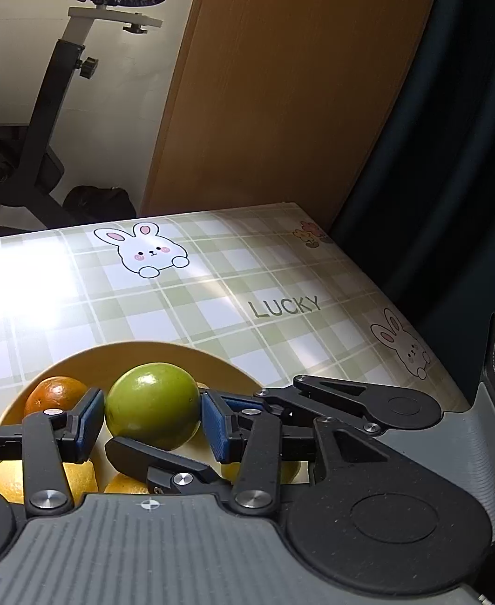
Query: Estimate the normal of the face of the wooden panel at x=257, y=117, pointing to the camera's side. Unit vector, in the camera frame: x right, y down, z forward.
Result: [0.12, 0.73, -0.68]
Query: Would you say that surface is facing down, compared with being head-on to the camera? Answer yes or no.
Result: yes
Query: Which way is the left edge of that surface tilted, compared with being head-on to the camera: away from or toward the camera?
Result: toward
